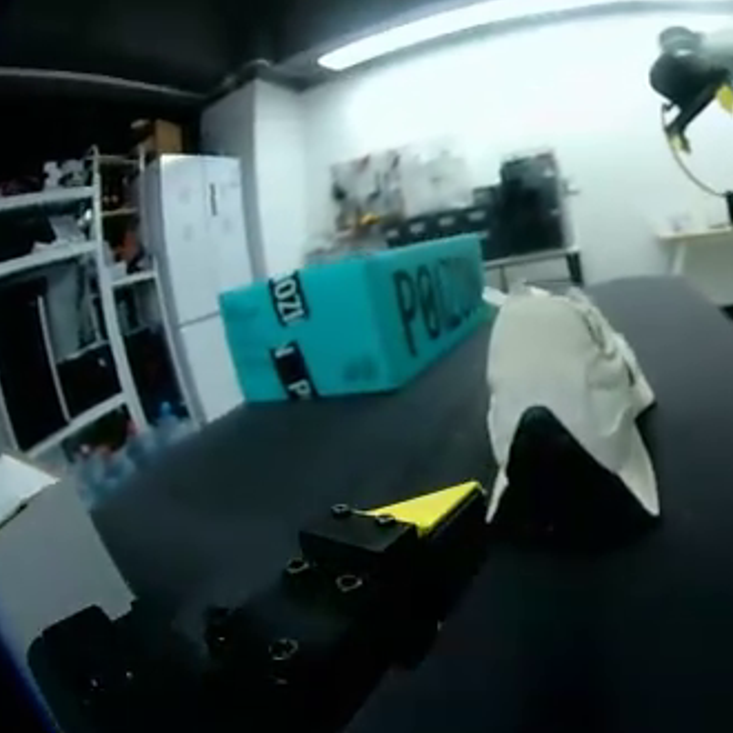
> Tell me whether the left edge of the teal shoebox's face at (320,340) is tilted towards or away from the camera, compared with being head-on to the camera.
Away
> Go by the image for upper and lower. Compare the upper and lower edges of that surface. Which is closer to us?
Upper
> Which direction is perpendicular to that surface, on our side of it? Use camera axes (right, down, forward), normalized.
(-0.49, 0.34, -0.80)
